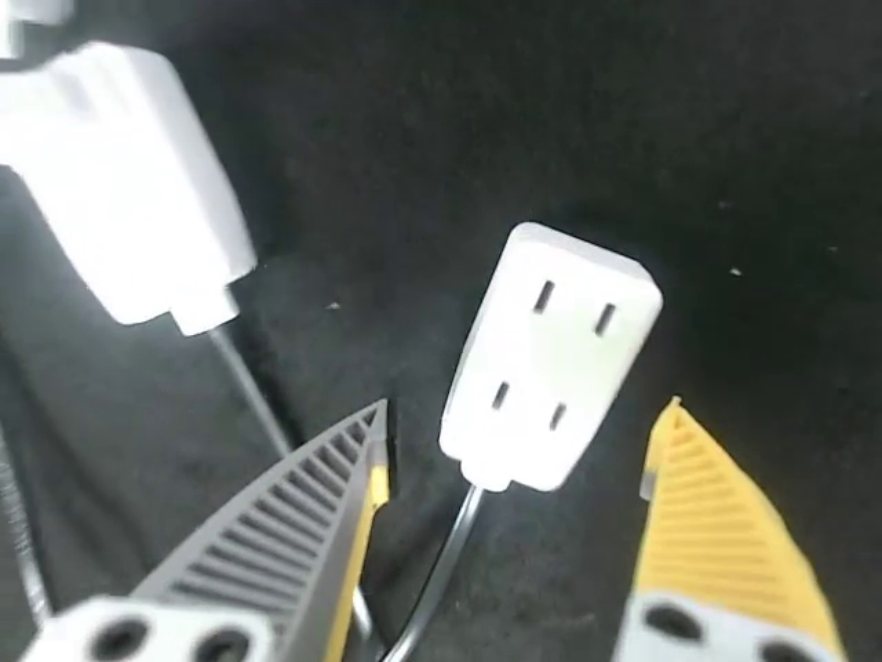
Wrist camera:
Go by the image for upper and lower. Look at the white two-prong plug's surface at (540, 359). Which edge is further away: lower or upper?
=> Lower
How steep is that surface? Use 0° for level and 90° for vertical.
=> 5°
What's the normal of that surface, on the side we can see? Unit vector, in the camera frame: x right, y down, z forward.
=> x=-0.15, y=0.31, z=-0.94
